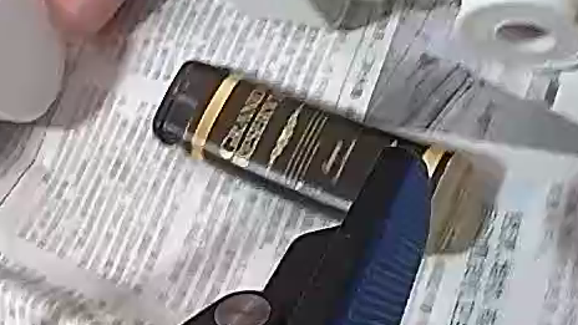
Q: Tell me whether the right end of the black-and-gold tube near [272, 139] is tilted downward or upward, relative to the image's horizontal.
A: down
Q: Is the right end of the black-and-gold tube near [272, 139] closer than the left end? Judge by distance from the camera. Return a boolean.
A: true
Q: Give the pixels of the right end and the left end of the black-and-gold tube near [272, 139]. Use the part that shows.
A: [383, 186] and [164, 87]
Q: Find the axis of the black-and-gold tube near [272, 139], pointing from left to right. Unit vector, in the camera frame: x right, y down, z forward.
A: (0.77, 0.33, -0.55)
